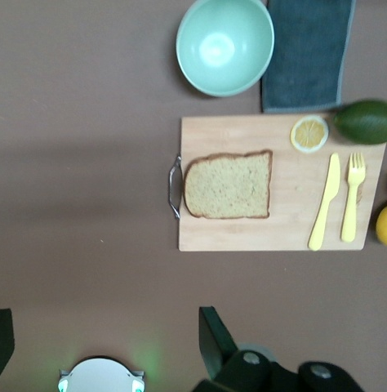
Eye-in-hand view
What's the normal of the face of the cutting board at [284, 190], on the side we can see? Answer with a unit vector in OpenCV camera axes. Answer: x=0.15, y=0.29, z=-0.95
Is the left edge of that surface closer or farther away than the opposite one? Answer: closer
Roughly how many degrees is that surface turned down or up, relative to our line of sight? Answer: down by 17°
